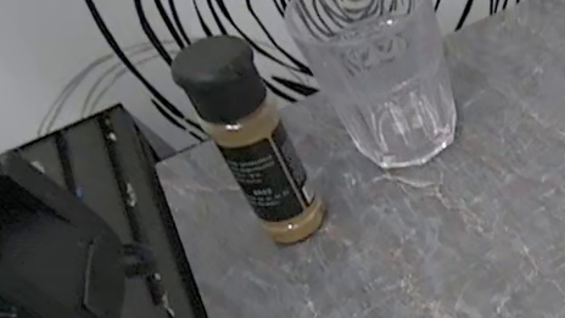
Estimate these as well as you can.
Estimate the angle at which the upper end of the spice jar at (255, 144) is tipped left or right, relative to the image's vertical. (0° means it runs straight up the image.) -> 28° left
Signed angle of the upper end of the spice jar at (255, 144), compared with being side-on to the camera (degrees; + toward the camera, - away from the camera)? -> 30
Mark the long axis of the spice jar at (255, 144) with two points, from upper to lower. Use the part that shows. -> (199, 39) and (305, 240)
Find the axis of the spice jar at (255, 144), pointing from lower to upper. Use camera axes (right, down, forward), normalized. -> [-0.37, -0.78, -0.51]
